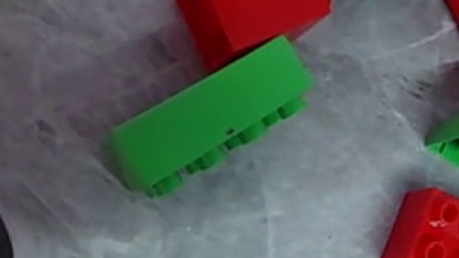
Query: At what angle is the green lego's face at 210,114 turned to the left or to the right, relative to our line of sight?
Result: Right by 16 degrees.
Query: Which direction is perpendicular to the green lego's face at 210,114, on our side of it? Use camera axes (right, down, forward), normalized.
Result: (0.30, -0.12, -0.95)
